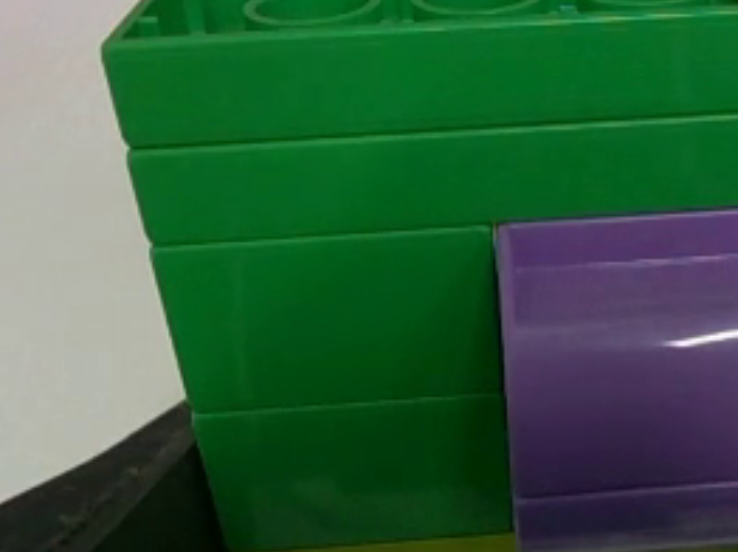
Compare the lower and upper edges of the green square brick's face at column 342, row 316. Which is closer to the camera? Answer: the upper edge
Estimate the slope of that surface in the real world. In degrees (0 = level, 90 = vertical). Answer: 26 deg
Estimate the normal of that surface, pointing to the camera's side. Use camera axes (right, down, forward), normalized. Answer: x=-0.07, y=0.50, z=-0.86
